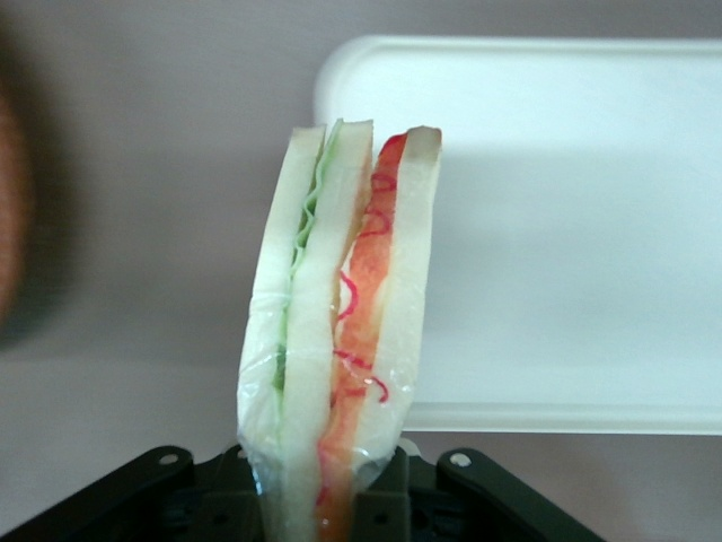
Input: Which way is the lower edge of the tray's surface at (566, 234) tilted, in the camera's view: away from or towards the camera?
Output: Away from the camera.
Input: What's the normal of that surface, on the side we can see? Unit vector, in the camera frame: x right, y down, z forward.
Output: (-0.02, 0.38, -0.93)
